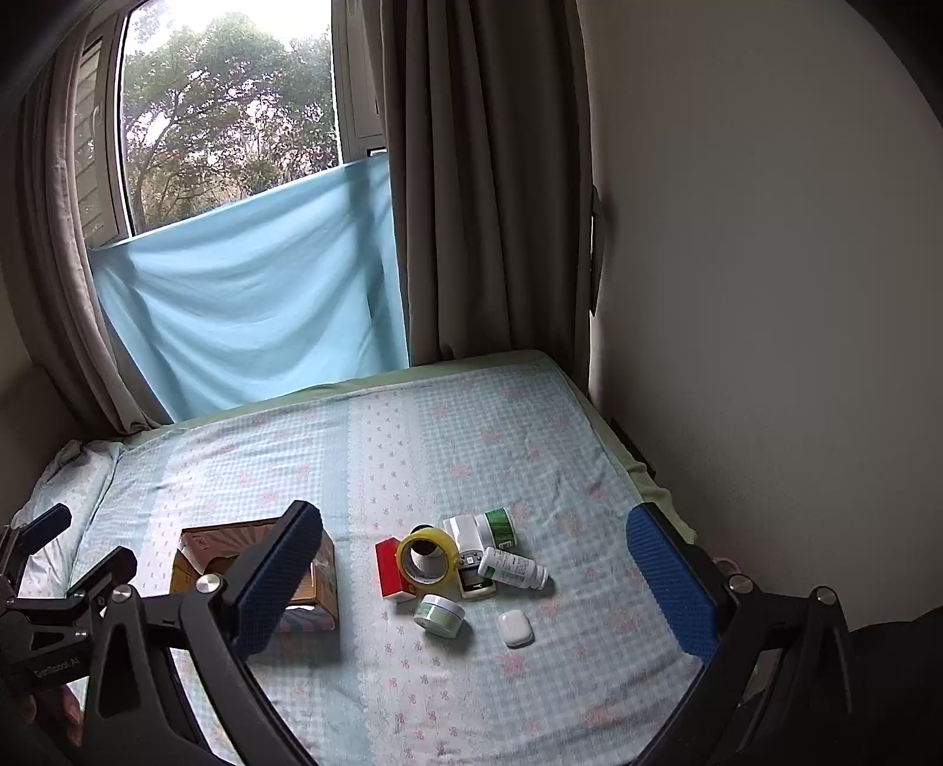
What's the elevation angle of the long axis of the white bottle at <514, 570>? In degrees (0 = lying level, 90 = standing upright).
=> 17 deg.
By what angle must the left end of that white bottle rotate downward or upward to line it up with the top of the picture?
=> Turn it down by 16 deg.
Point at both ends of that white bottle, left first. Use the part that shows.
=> <481, 560> and <547, 579>
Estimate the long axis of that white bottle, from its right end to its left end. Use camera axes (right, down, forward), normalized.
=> (-0.94, -0.32, 0.08)
